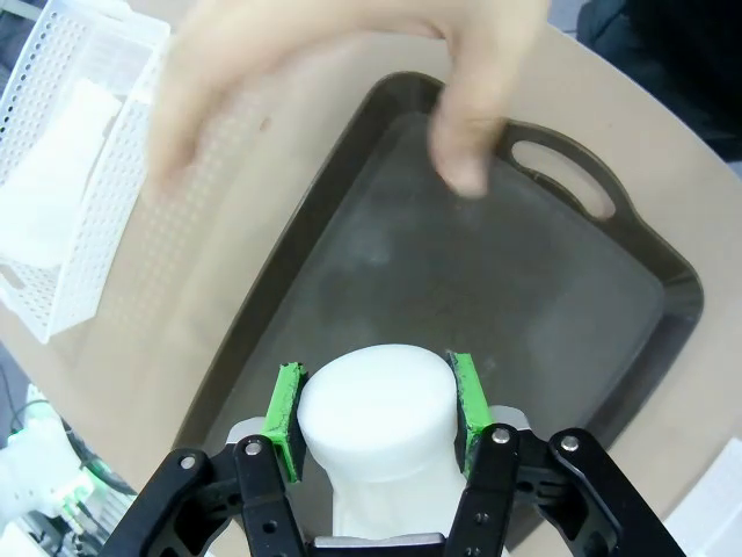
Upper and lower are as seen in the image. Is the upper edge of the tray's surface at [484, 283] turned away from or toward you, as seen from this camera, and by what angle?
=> Toward by 7°.
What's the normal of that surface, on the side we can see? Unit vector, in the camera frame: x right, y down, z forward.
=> [-0.17, 0.11, -0.98]
